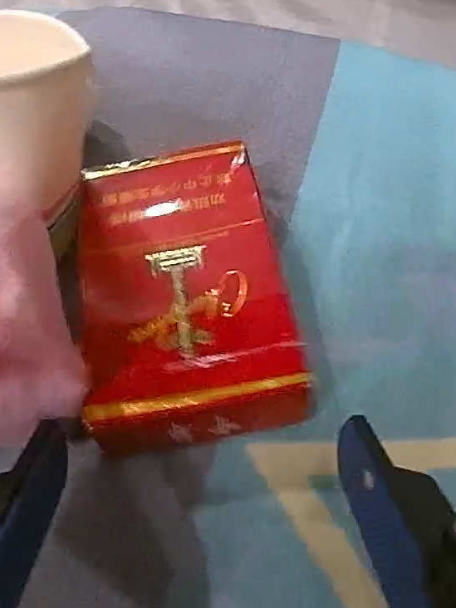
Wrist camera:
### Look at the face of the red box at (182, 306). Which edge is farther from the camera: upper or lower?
Upper

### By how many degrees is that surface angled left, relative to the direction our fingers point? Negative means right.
4

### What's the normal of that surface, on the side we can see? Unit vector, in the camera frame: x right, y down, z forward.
(-0.02, -0.46, -0.89)

